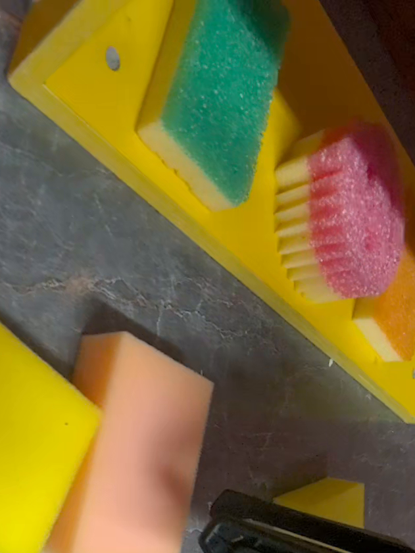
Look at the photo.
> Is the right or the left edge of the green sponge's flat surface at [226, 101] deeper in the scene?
right
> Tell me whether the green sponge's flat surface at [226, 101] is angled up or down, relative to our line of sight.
up
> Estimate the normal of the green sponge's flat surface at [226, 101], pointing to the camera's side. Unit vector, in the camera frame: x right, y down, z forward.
(0.81, -0.11, -0.58)
